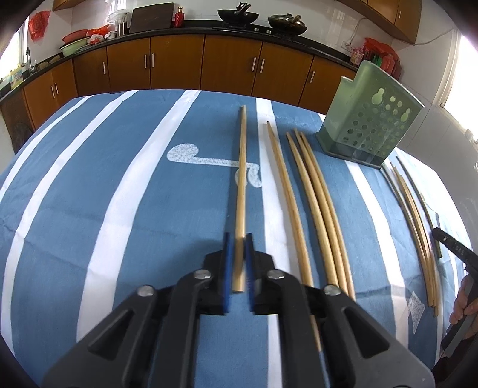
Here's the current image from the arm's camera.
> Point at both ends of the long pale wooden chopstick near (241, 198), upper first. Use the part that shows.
(244, 105) and (237, 292)
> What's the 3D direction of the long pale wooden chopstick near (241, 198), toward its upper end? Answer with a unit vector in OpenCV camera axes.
[0.04, -0.77, 0.63]
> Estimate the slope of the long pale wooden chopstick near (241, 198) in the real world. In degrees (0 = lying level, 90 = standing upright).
0 deg
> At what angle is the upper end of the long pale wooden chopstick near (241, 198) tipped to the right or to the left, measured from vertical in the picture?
right by 2 deg
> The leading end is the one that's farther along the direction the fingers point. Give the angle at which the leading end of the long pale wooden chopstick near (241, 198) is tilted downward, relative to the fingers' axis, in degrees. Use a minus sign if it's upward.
-36
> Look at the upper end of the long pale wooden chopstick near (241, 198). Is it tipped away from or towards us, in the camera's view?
away
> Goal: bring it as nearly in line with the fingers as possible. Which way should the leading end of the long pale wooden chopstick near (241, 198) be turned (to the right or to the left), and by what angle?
turn it left by 3 deg
